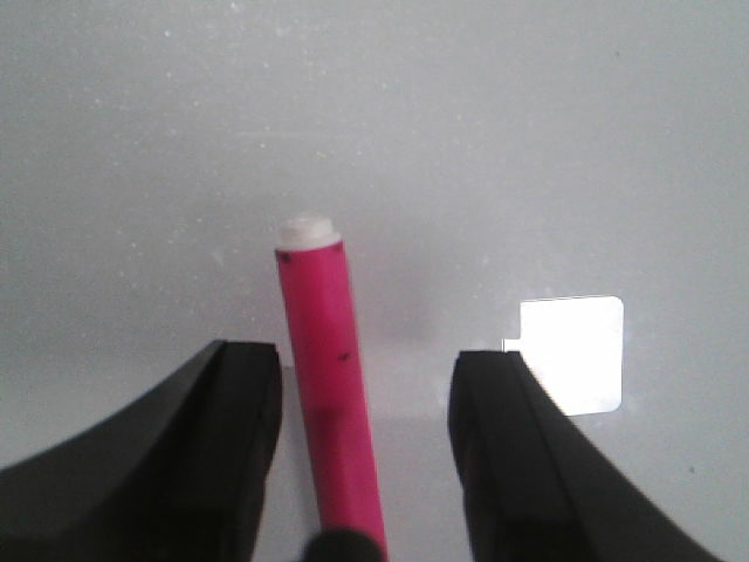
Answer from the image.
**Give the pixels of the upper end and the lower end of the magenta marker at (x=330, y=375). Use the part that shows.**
(x=306, y=216) and (x=356, y=556)

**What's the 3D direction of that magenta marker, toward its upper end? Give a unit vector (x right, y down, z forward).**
[-0.11, -0.94, -0.32]

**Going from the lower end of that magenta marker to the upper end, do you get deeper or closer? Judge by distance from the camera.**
Closer.

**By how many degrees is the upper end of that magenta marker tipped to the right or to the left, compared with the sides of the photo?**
To the left by 8°.

